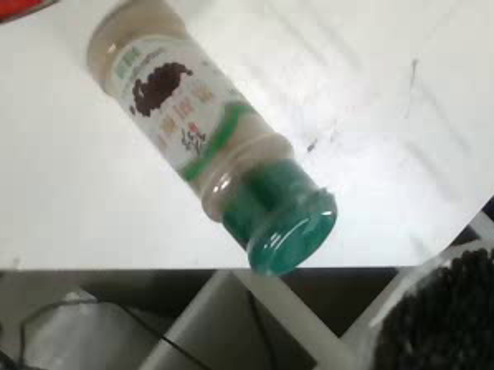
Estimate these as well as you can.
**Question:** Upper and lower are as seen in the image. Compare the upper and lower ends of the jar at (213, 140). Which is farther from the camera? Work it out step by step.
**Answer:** Ends: lower (313, 252); upper (105, 17)
Axis, upper to lower (right, down, forward): [0.60, 0.67, -0.43]
Result: the upper end

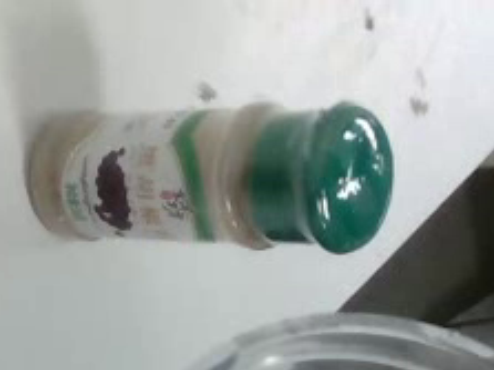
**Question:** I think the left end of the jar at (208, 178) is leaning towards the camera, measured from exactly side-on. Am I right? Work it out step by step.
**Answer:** Ends: left (29, 176); right (392, 179)
Axis, right to left (right, down, forward): [-0.82, -0.02, 0.58]
Result: no

